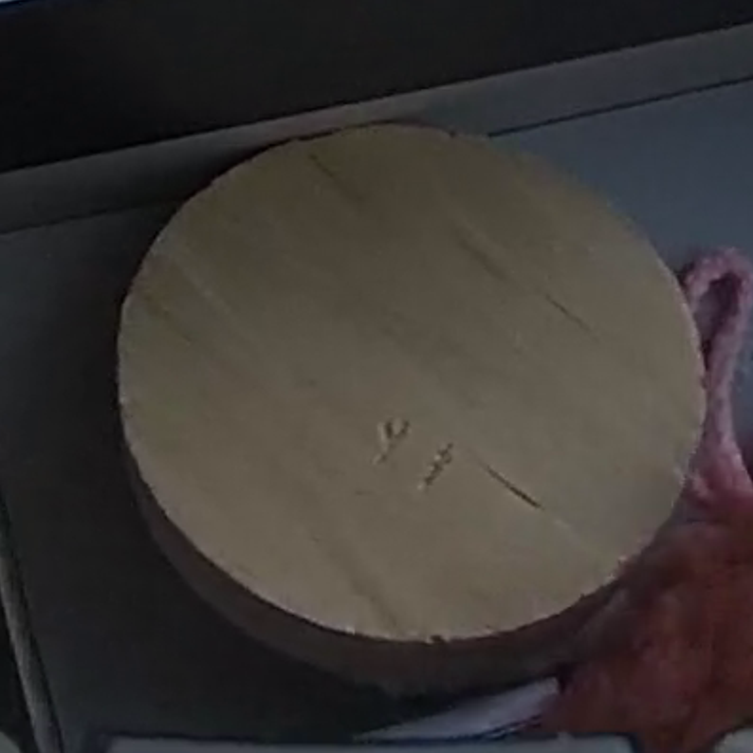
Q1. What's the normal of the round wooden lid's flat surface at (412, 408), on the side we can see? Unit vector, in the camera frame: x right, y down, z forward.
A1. (-0.02, -0.22, -0.98)

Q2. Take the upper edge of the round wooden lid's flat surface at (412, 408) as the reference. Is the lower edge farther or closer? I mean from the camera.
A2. closer

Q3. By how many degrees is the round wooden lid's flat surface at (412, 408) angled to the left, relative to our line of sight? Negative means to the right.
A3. 0

